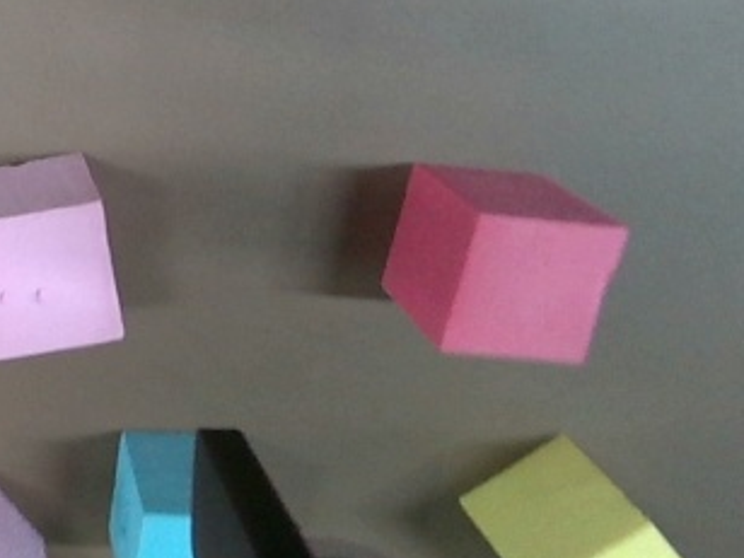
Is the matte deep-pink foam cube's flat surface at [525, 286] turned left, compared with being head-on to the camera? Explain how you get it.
Normal (right, down, forward): [0.35, 0.44, -0.83]
Result: No.

